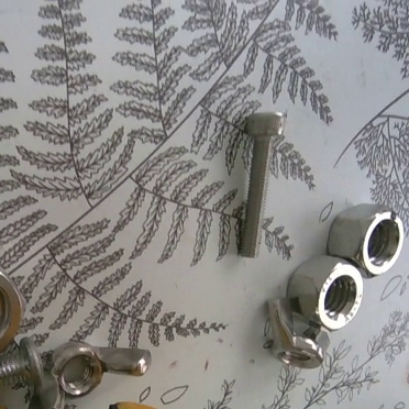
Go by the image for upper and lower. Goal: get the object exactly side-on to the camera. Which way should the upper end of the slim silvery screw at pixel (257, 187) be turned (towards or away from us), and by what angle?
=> Turn it away from us by 4°.
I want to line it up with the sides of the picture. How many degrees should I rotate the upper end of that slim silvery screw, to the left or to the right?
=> Turn it left by 7°.
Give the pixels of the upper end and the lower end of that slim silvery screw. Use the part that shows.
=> (266, 112) and (249, 257)
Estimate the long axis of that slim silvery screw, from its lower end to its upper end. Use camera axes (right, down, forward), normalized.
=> x=0.07, y=-0.99, z=-0.11
